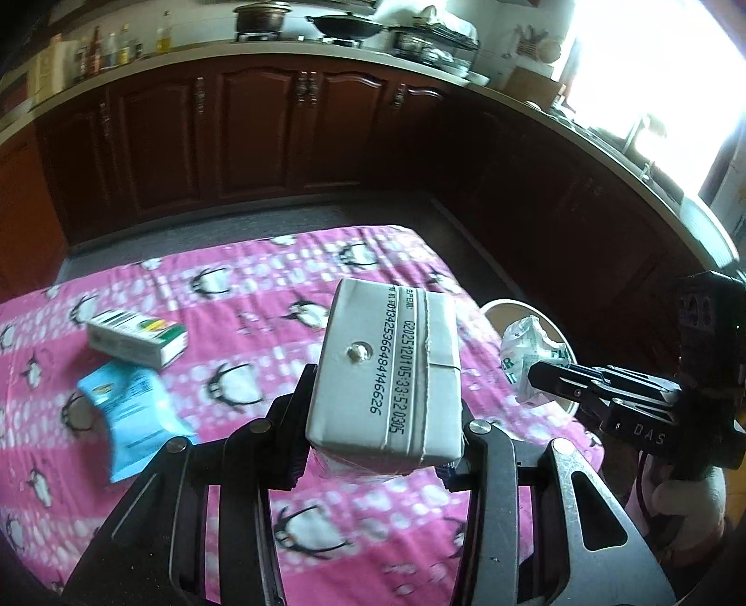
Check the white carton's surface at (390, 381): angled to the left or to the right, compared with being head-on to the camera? to the right
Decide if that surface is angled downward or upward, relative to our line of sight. upward
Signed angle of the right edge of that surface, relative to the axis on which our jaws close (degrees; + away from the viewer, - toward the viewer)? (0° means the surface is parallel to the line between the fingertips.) 5
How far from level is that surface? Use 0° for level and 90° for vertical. 7°
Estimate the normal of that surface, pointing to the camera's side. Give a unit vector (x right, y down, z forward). [0.12, -0.57, -0.81]
